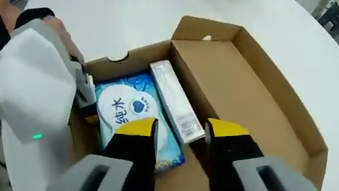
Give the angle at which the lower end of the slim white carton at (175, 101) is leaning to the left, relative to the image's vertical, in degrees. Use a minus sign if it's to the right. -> -24
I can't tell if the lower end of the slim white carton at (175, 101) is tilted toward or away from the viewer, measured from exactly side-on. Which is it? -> toward
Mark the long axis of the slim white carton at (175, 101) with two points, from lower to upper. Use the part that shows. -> (194, 141) and (158, 60)
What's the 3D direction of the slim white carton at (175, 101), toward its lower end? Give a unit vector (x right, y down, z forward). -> x=0.36, y=0.87, z=-0.35
